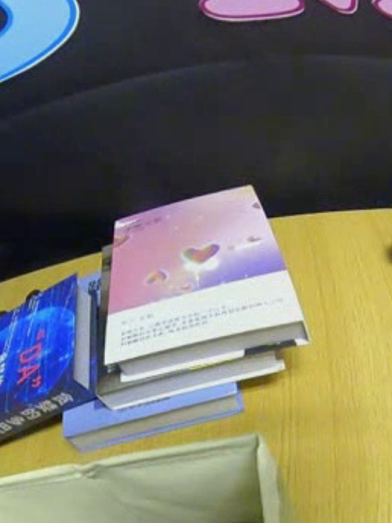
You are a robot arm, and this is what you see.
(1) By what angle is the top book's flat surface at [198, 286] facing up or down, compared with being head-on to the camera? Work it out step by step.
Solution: Normal (right, down, forward): x=-0.32, y=-0.77, z=-0.56
Result: 51° up.
